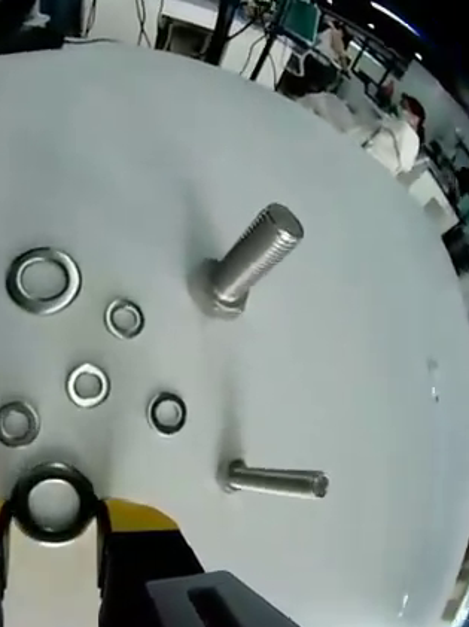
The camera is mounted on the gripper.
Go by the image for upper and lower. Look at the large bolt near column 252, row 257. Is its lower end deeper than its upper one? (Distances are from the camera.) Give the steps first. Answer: Ends: lower column 208, row 300; upper column 292, row 214
Axis, upper to lower (right, down, forward): x=-0.55, y=0.40, z=0.73
Result: yes
